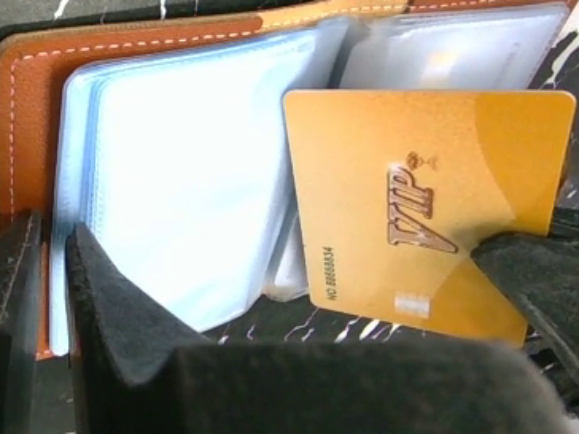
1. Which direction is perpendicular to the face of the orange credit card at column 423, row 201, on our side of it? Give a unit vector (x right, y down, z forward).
(-0.28, 0.65, -0.71)
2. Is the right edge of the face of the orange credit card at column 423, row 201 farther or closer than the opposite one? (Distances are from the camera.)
closer
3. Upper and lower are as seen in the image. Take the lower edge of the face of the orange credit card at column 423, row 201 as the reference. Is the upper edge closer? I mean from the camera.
yes
